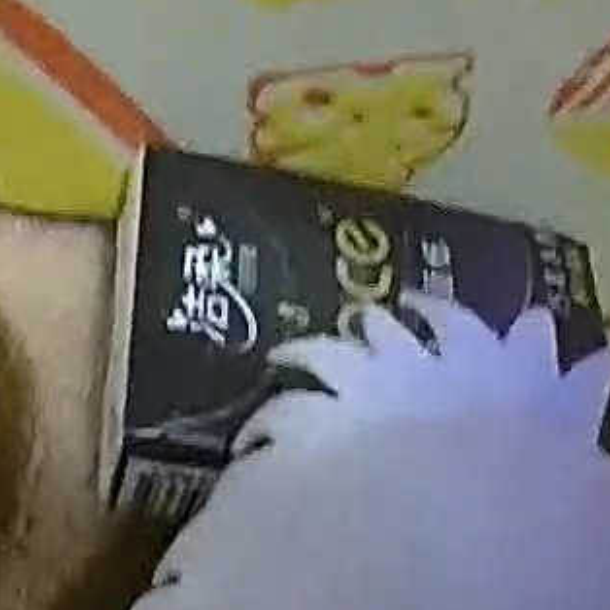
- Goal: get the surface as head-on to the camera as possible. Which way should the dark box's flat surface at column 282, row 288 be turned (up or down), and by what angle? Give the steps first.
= Normal (right, down, forward): (0.26, -0.55, -0.80)
Result: turn it 35 deg down
